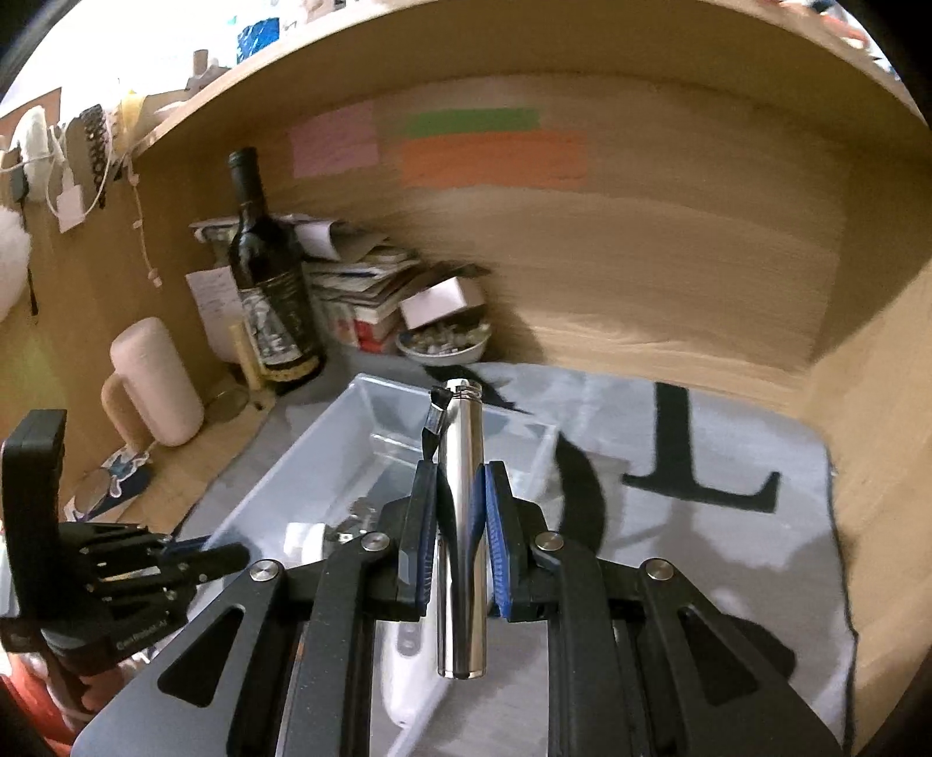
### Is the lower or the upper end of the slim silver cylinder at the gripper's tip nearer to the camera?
The lower end

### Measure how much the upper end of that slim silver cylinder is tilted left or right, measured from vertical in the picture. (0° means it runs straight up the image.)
0 degrees

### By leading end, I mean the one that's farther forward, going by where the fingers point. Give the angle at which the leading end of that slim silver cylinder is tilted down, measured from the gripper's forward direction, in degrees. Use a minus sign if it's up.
-41

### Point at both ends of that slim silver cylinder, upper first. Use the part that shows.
[460, 379] and [462, 678]

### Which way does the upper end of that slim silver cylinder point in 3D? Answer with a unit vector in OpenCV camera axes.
(-0.01, -0.82, 0.57)

